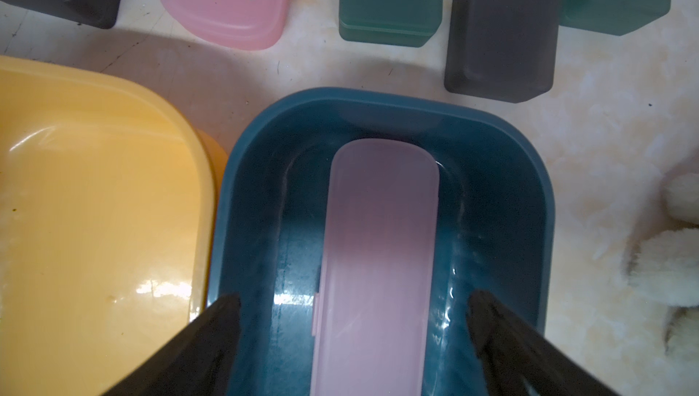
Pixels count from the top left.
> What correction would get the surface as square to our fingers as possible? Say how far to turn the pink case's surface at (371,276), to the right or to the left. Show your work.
Normal (right, down, forward): x=0.06, y=0.10, z=-0.99
Fingers: x=0.01, y=-0.52, z=0.85
Result: Turn it left by 5°
